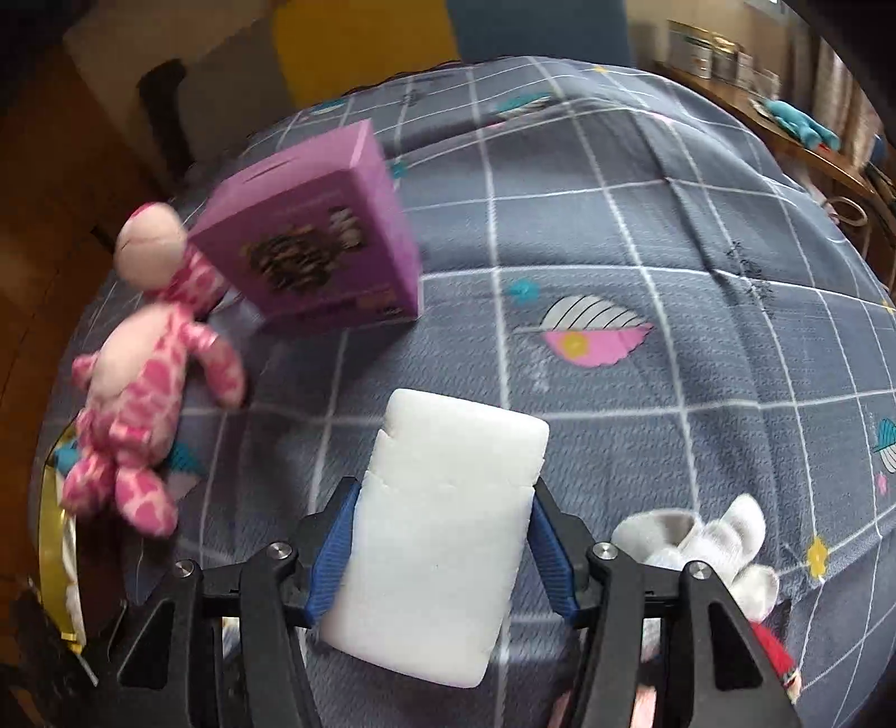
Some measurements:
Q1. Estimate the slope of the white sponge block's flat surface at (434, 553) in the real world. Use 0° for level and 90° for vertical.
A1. 7°.

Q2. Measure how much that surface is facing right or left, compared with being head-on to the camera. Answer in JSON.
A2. {"direction": "left", "degrees": 8}

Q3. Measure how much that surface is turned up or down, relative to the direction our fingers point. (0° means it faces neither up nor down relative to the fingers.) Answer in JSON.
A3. {"direction": "up", "degrees": 35}

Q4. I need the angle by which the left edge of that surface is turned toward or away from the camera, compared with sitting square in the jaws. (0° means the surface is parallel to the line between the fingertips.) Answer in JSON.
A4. {"direction": "away", "degrees": 7}

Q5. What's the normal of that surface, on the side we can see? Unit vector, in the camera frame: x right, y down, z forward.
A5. [-0.10, -0.42, -0.90]

